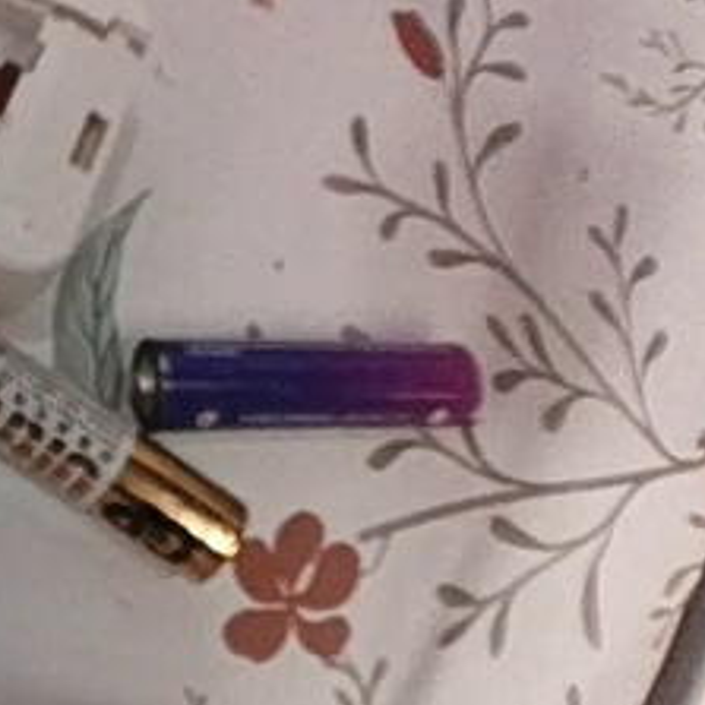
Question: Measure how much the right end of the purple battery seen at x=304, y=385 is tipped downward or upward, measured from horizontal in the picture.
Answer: 1° downward

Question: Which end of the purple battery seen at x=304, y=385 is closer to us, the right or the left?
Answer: the left end

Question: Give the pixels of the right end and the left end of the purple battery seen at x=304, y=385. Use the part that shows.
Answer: x=479, y=391 and x=130, y=383

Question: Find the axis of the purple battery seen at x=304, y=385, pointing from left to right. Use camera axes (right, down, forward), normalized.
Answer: [0.84, 0.02, 0.55]

